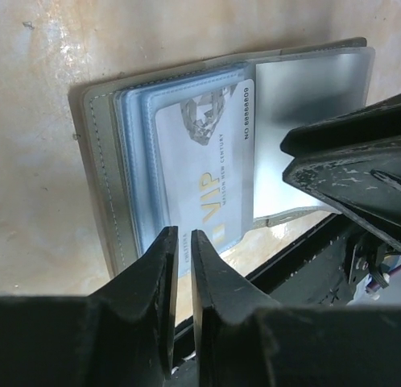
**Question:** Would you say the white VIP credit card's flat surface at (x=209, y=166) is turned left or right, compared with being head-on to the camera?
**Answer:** right

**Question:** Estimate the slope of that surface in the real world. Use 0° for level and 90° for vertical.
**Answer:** 3 degrees

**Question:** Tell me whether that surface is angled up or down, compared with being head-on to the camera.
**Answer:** down

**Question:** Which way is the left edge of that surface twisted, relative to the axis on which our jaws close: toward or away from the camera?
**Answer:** toward

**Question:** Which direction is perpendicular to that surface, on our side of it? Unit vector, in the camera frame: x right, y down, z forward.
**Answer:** (0.62, 0.39, -0.68)

